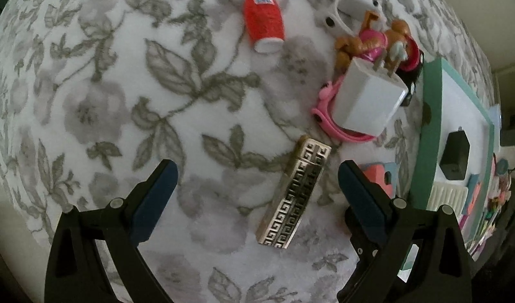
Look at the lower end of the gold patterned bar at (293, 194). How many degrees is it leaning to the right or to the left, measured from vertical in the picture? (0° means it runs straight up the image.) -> To the left by 24°.
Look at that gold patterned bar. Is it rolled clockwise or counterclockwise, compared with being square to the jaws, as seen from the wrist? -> Clockwise.
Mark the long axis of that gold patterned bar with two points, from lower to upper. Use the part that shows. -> (267, 247) and (315, 138)
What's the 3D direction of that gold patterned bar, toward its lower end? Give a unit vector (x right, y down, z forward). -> x=-0.39, y=0.92, z=-0.01
